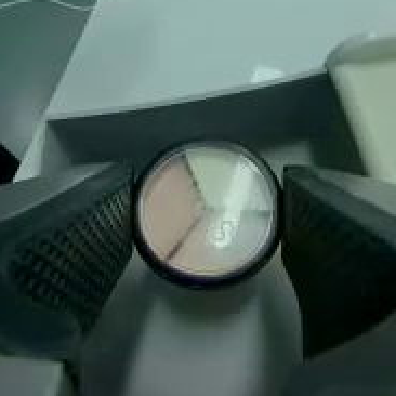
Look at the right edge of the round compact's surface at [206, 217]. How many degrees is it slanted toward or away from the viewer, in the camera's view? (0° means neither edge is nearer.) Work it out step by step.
Normal (right, down, forward): [0.00, -0.06, -1.00]
Result: 1° away
